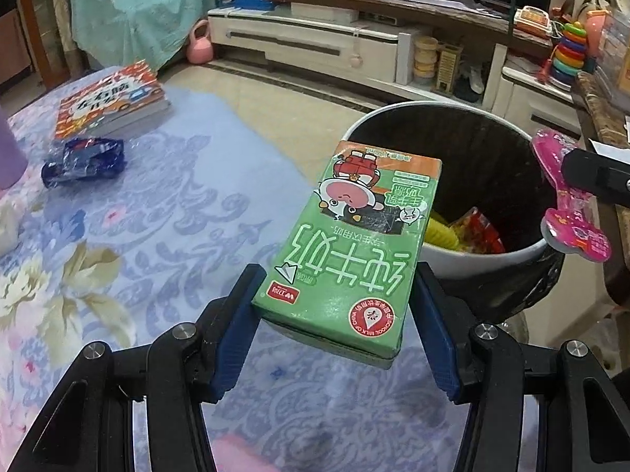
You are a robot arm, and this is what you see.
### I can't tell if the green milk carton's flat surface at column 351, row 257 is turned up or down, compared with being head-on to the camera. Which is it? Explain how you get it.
Normal (right, down, forward): x=-0.10, y=-0.56, z=-0.82
Result: up

